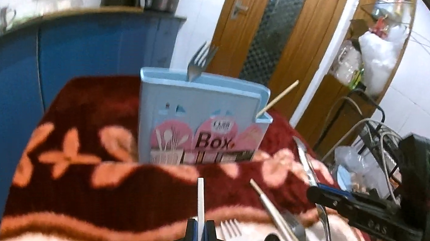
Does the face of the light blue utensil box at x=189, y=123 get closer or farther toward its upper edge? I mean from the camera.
closer
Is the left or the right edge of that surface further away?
right
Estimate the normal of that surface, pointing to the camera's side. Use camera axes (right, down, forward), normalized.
(0.30, 0.46, -0.83)
